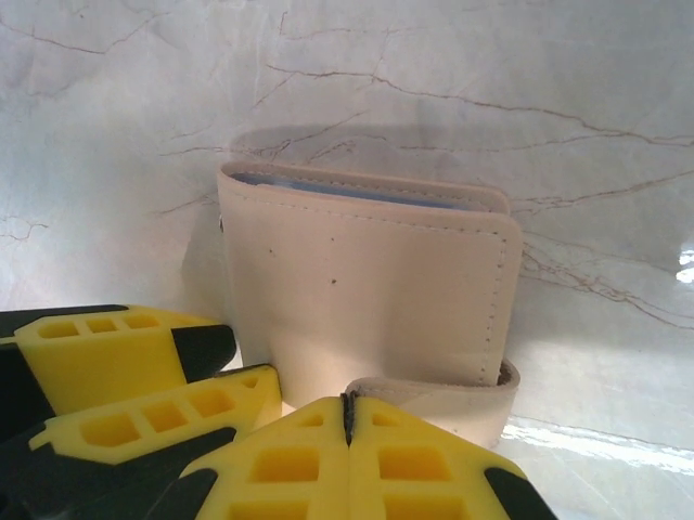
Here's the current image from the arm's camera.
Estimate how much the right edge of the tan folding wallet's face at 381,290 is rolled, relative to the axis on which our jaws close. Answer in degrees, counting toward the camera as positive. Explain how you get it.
Normal (right, down, forward): (-0.47, 0.38, -0.79)
Line between the fingertips: (1.00, -0.01, 0.00)
Result: 29
